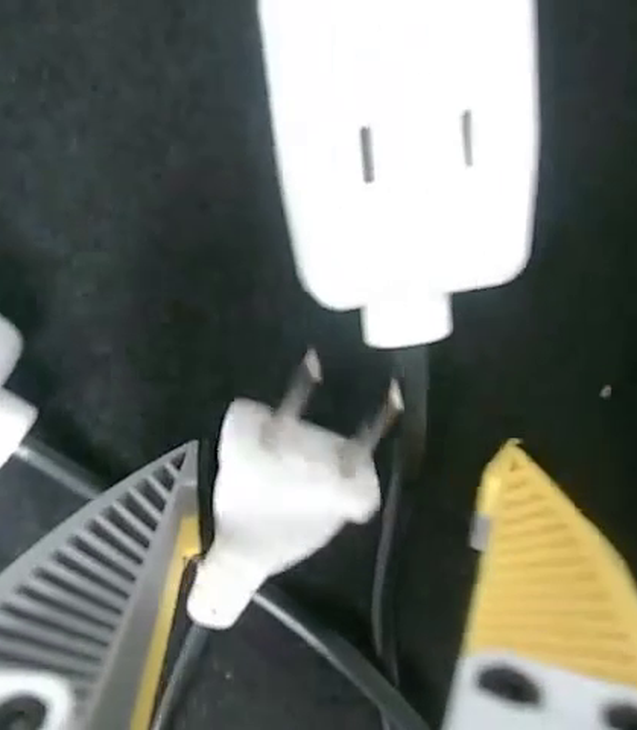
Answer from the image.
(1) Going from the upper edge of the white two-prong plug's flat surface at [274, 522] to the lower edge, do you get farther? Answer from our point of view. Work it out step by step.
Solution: Normal (right, down, forward): x=0.10, y=0.30, z=-0.95
Result: Yep
